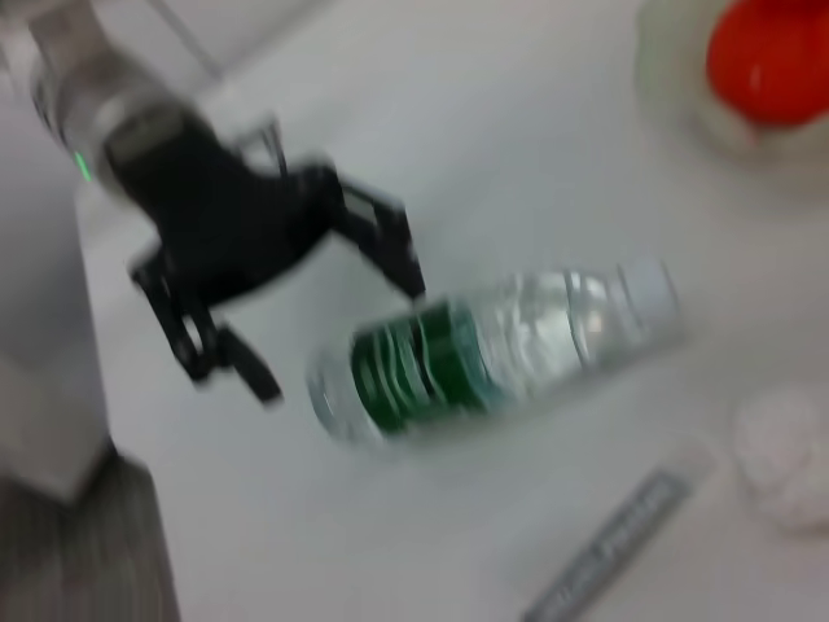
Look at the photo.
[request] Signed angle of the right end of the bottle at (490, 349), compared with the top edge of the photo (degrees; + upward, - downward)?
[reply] 18
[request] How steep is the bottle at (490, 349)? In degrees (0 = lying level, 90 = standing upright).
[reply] 8°.
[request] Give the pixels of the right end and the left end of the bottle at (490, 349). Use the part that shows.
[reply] (674, 291) and (313, 406)
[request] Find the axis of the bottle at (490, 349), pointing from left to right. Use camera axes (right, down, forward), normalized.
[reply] (0.94, -0.31, -0.16)
